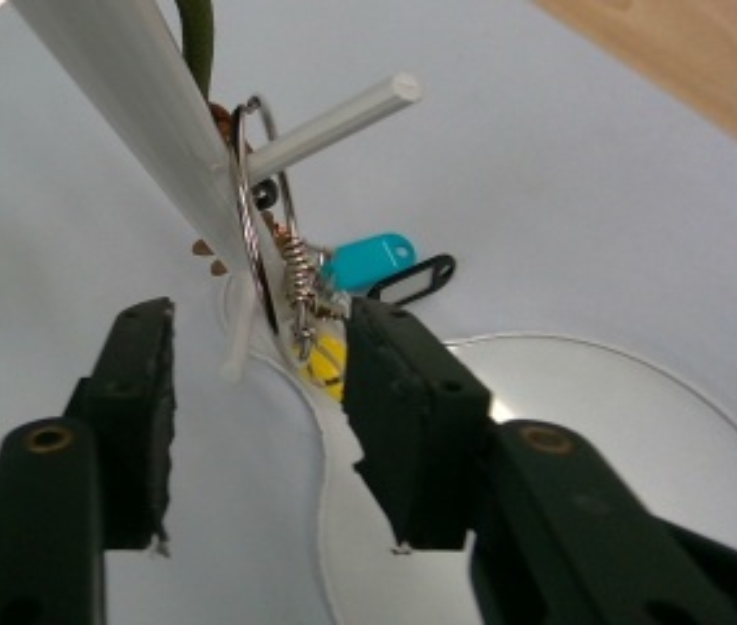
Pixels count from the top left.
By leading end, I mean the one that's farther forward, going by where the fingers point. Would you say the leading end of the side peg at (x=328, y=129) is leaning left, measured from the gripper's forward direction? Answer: Yes
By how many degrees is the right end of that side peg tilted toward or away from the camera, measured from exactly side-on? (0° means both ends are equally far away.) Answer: Toward by 30 degrees
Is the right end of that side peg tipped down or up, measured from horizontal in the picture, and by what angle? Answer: Up by 28 degrees
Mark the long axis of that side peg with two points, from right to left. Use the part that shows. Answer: (x=418, y=81) and (x=245, y=172)
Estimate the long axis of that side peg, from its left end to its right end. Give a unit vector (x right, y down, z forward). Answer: (0.83, -0.19, -0.53)
